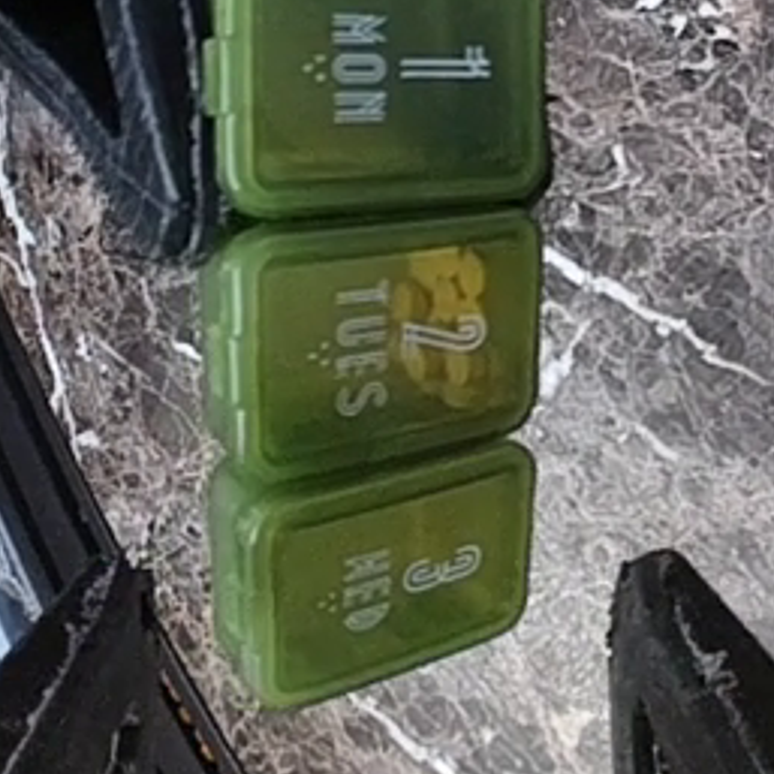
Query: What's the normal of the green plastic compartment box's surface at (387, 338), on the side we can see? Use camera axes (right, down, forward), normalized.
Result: [0.52, 0.31, -0.80]
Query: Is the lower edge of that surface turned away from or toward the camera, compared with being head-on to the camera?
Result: away
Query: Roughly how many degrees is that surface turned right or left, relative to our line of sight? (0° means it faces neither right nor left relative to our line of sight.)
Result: right by 33 degrees
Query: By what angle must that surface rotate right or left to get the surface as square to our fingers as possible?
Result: turn it left by 33 degrees
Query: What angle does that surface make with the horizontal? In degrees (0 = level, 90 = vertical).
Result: 66 degrees
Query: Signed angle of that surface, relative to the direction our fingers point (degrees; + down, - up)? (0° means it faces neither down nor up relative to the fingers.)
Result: -21
